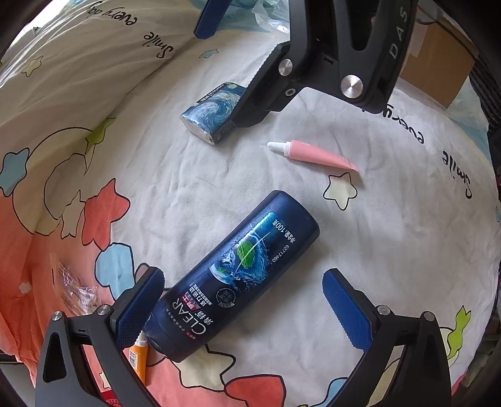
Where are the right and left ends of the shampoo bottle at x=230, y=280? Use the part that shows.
x=303, y=207 and x=152, y=346
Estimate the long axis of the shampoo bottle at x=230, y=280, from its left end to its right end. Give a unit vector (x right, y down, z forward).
(0.71, -0.69, 0.15)
